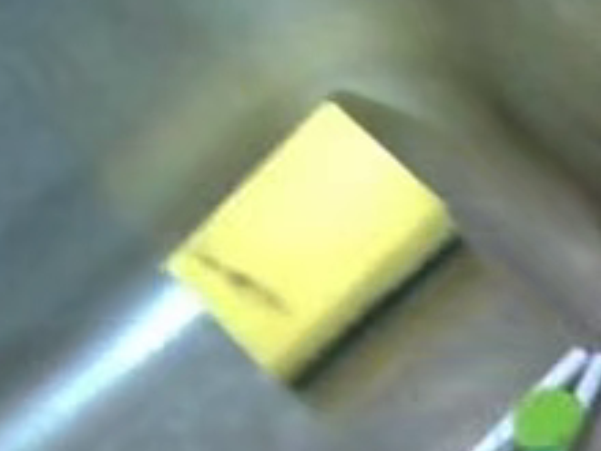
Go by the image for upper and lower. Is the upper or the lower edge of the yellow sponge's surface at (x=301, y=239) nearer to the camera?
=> lower
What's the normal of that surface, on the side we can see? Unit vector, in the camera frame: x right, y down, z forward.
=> x=-0.33, y=-0.37, z=-0.87
